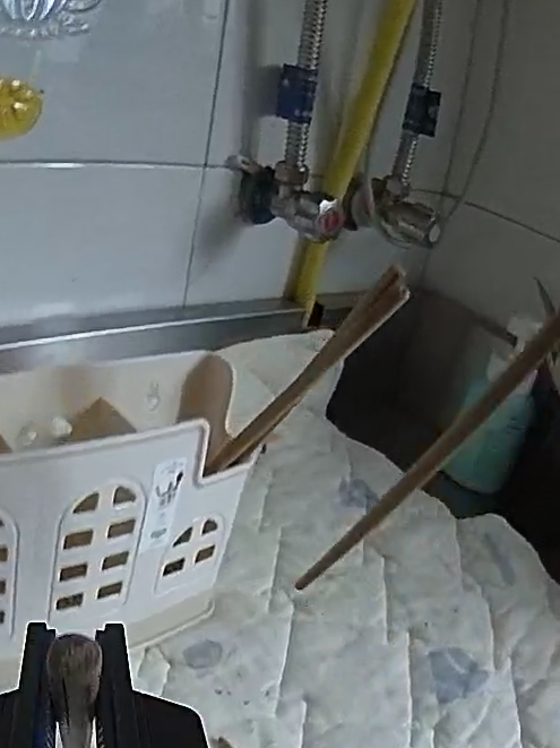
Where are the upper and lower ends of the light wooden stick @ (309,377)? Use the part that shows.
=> (405,276) and (210,477)
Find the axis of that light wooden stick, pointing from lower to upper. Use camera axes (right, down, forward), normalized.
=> x=0.58, y=-0.62, z=-0.53
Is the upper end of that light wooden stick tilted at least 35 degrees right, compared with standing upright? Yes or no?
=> No
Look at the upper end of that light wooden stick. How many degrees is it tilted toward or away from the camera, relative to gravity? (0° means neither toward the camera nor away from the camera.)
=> Toward by 12 degrees
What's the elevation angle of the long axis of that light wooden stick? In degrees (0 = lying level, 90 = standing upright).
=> 63 degrees
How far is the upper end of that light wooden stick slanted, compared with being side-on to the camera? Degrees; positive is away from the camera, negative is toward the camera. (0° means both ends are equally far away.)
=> -32
